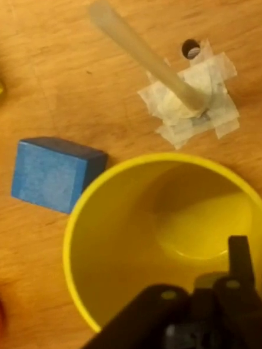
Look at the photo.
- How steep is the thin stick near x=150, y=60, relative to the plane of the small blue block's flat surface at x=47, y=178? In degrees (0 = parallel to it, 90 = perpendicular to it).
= 75 deg.
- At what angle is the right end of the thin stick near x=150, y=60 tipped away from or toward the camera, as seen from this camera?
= 63 deg away.
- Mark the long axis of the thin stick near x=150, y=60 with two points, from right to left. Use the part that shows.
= x=205, y=111 and x=90, y=4
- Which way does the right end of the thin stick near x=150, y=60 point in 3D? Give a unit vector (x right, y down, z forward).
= (0.42, 0.09, 0.90)
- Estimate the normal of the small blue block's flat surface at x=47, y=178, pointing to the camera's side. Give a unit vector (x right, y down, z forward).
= (-0.28, 0.12, -0.95)
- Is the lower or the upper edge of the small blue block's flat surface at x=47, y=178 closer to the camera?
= Upper.
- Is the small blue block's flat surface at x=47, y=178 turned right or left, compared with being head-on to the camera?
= Left.
